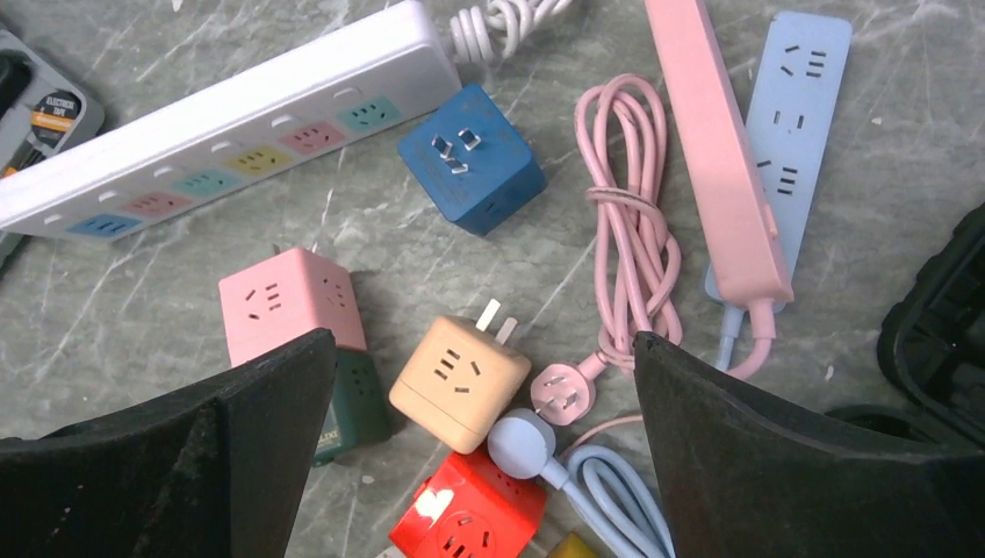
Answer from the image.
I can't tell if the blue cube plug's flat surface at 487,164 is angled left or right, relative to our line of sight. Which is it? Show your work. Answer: Normal (right, down, forward): (-0.22, -0.06, -0.97)
Result: Left.
